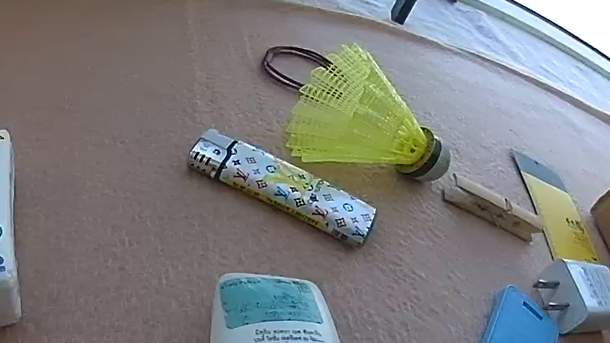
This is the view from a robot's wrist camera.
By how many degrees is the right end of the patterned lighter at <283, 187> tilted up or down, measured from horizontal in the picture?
Down by 27°
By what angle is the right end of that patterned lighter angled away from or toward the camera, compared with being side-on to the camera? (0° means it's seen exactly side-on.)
Toward the camera by 7°
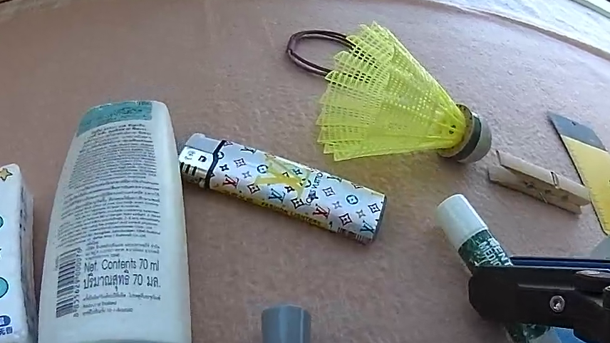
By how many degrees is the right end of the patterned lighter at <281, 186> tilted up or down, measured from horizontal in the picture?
Down by 19°
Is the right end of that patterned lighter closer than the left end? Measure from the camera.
Yep
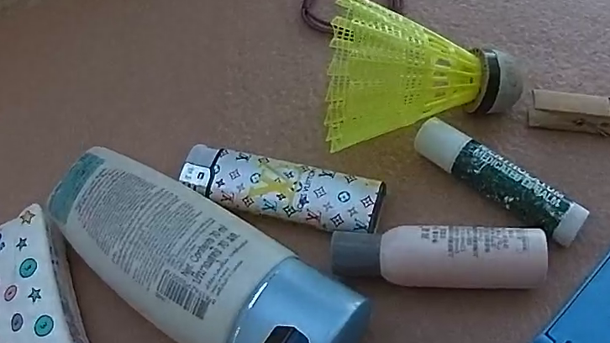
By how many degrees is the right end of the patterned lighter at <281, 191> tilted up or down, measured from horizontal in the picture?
Down by 15°
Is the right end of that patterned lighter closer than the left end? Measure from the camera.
Yep
